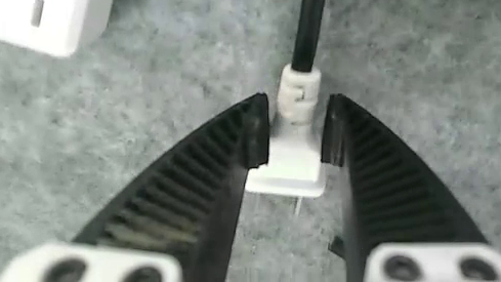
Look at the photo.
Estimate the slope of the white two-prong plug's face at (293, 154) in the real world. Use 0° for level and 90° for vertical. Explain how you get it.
Normal (right, down, forward): (-0.07, 0.58, -0.81)
Up: (-0.09, 0.57, -0.82)
Result: 1°
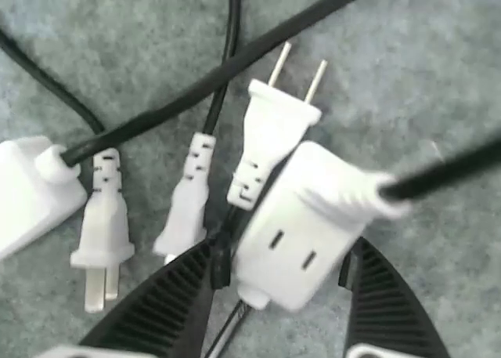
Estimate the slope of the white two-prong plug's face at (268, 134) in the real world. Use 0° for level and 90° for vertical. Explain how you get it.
Normal (right, down, forward): (-0.10, 0.13, -0.99)
Up: (-0.07, 0.10, -0.99)
Result: 2°
